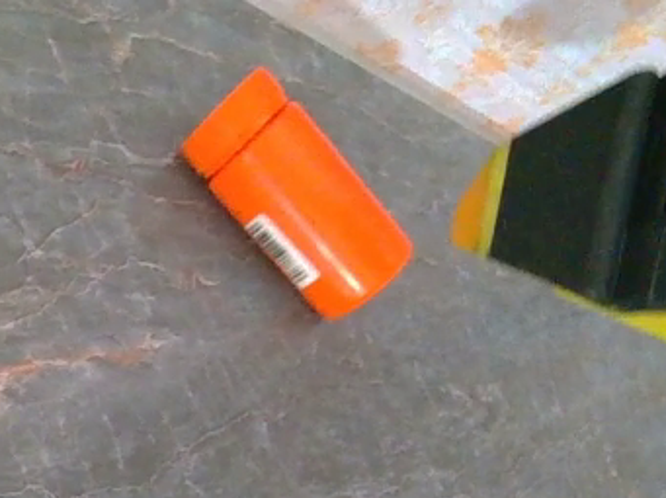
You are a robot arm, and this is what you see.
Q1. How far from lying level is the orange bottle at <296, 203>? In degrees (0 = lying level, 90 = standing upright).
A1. 1°

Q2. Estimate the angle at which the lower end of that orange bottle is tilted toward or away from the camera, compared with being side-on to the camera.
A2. 6° away

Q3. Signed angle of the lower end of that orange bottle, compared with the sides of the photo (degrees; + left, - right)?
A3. -39

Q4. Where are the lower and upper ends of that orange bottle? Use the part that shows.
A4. <372, 295> and <218, 107>

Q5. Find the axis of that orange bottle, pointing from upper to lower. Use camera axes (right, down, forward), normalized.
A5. [0.63, 0.76, 0.18]

